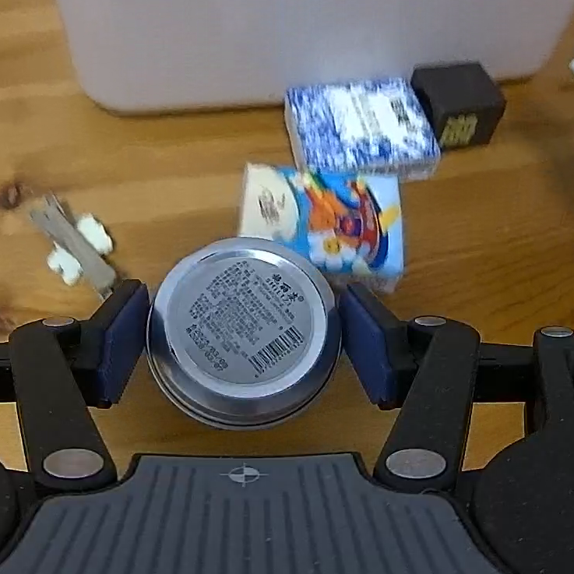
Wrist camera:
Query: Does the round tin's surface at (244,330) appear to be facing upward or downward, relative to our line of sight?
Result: Upward.
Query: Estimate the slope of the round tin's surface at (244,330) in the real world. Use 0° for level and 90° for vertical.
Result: 11 degrees.
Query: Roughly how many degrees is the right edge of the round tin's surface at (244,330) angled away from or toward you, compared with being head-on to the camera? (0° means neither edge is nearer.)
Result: 0 degrees.
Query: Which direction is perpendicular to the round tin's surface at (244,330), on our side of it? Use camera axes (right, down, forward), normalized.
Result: x=0.06, y=-0.29, z=-0.95
